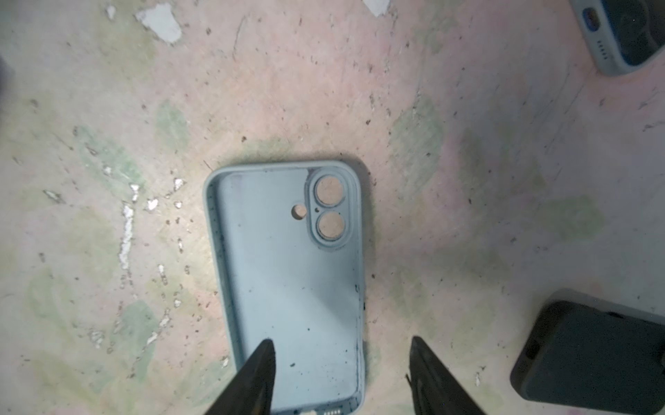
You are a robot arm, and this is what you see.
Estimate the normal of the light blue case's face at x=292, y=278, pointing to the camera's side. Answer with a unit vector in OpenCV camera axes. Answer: [0.12, 0.20, -0.97]
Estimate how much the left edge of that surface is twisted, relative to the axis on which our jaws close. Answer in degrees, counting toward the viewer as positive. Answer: 7
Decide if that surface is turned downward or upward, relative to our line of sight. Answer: down
